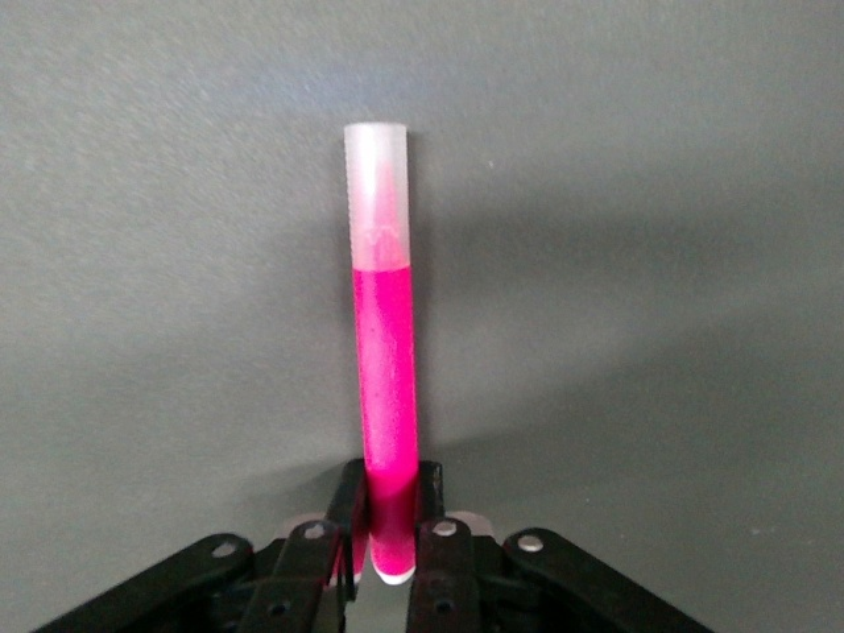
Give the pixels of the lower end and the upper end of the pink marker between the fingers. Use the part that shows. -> [396, 583] and [376, 123]
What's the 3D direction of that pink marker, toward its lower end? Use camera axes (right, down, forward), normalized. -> x=0.03, y=0.98, z=0.21
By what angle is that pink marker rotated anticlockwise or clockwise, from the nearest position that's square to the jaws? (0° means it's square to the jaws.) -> 0°
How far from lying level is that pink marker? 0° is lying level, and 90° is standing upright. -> 2°
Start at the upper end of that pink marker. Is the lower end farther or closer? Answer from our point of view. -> Farther
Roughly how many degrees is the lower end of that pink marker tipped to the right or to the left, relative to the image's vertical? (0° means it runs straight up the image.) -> 2° to the right
